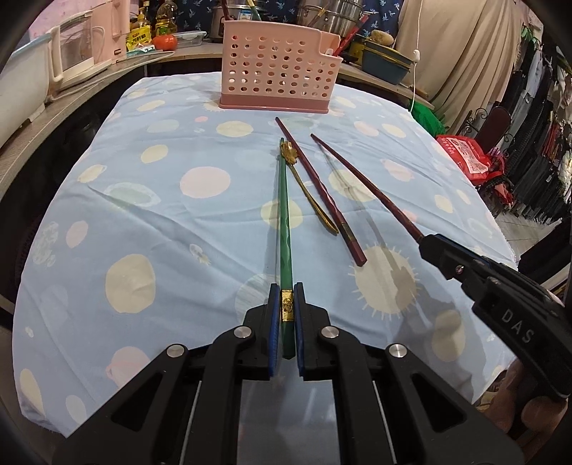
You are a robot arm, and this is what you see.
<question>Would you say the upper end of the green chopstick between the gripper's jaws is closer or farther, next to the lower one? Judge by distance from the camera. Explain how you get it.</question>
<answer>Ends: upper column 281, row 138; lower column 289, row 358
Axis, lower to upper (right, down, forward): x=-0.03, y=-0.73, z=0.68
Result: farther</answer>
